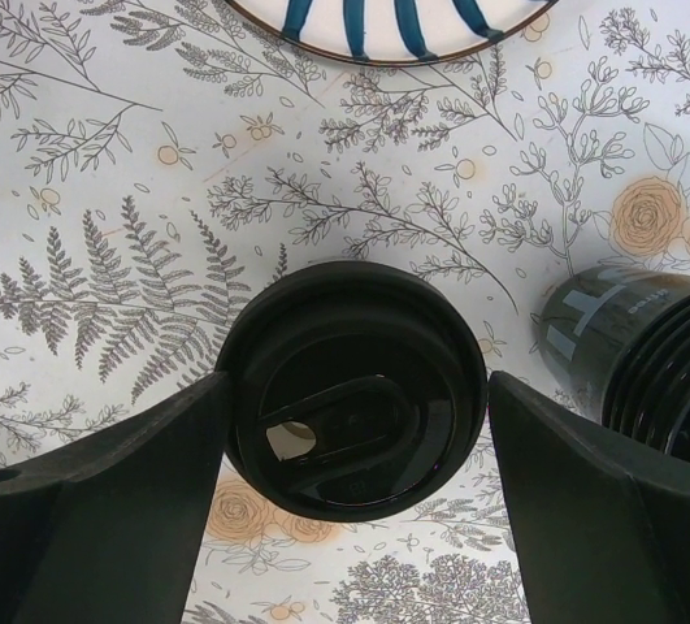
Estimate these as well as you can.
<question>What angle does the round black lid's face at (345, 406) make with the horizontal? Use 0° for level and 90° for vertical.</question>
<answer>6°</answer>
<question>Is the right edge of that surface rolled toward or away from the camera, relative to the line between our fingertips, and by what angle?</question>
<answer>7° away from the camera</answer>
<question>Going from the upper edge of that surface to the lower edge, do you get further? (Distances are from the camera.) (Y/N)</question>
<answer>Y</answer>
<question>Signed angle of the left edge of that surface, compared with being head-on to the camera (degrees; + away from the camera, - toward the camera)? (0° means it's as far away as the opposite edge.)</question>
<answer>-6</answer>
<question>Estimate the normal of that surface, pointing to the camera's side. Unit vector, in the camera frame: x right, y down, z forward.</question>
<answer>x=0.08, y=0.38, z=-0.92</answer>
